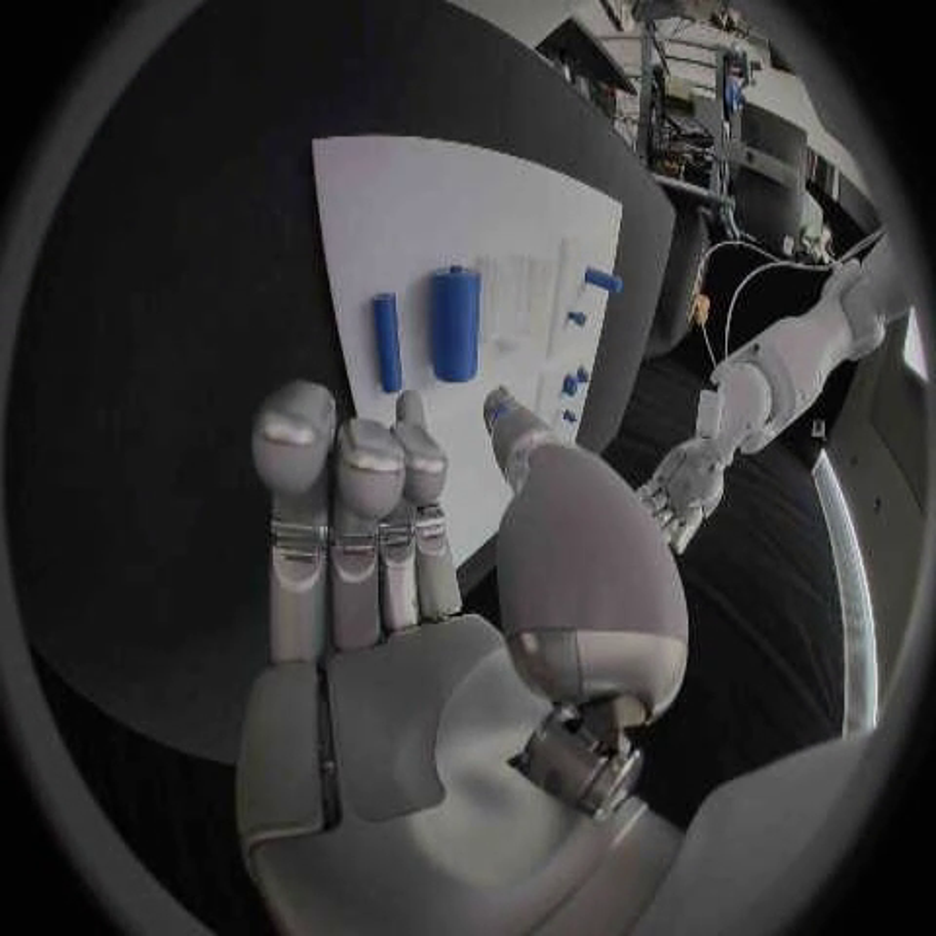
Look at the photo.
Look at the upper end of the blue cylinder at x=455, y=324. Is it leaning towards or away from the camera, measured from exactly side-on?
towards
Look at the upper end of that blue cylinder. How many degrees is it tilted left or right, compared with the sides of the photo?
1 degree right
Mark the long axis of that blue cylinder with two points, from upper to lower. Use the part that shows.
x=456, y=266 and x=454, y=381
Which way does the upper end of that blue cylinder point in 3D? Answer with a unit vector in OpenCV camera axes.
(0.05, -0.80, -0.59)
